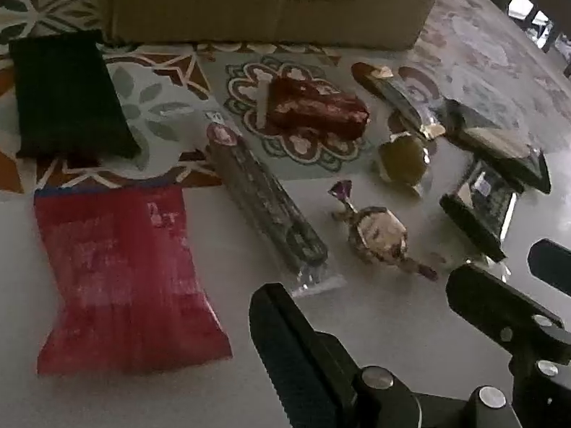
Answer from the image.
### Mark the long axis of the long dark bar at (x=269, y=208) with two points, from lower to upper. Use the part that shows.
(x=329, y=293) and (x=206, y=125)

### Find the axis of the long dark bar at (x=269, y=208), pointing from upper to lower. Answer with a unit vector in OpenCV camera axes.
[0.56, 0.74, -0.37]

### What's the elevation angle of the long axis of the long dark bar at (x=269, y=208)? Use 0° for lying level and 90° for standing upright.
1°

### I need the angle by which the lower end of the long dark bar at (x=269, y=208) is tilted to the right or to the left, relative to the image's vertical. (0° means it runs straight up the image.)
36° to the right

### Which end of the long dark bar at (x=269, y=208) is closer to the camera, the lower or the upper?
the lower end

